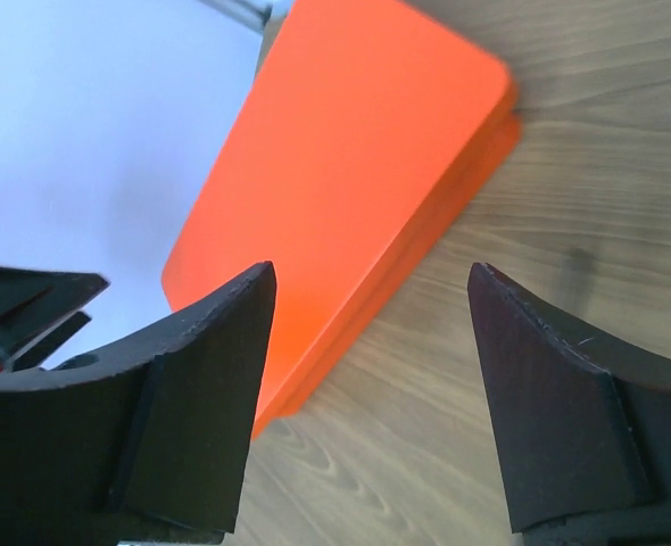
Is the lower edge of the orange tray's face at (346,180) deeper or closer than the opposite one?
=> Closer
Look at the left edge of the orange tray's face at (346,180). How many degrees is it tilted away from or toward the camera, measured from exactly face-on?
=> 43 degrees away from the camera
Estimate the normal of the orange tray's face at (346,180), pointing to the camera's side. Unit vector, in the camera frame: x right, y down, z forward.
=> (-0.67, -0.12, -0.73)
